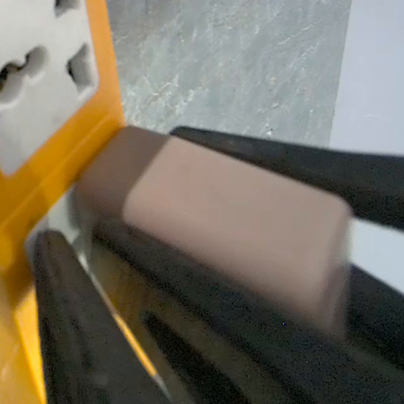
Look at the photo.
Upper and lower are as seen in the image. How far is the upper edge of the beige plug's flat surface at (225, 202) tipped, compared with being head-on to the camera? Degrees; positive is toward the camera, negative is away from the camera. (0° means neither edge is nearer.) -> -43
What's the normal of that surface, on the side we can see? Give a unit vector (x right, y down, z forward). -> x=0.02, y=-0.67, z=-0.74
